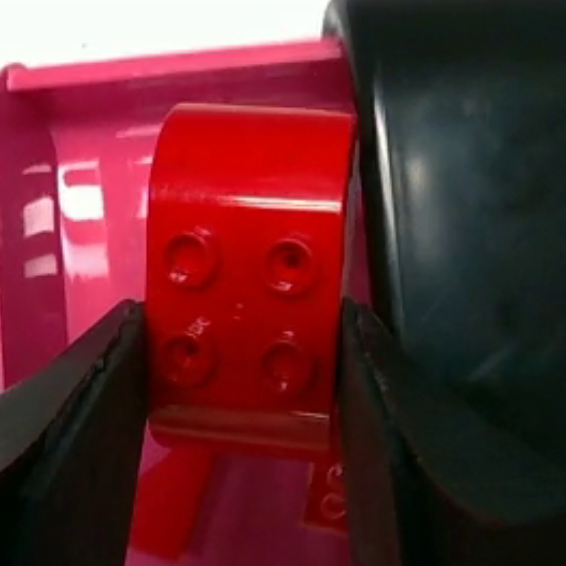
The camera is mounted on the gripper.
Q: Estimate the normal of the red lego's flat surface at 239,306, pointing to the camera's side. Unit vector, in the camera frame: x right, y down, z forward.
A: [-0.07, 0.11, -0.99]
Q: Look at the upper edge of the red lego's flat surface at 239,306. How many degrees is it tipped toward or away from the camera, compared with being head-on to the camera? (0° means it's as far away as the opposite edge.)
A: 8 deg toward
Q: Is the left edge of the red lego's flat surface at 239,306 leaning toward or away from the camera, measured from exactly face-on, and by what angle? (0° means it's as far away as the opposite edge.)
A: 7 deg away
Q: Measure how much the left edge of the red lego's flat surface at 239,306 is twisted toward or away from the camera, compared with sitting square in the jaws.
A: 4 deg away
